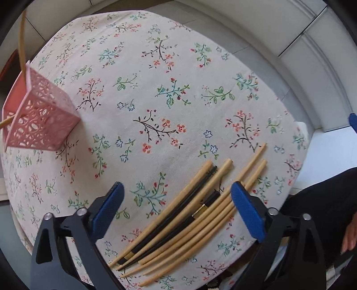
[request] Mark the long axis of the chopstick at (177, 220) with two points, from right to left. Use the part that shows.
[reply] (231, 159) and (116, 270)
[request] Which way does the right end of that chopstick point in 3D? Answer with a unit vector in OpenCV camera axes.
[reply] (0.67, -0.73, 0.14)
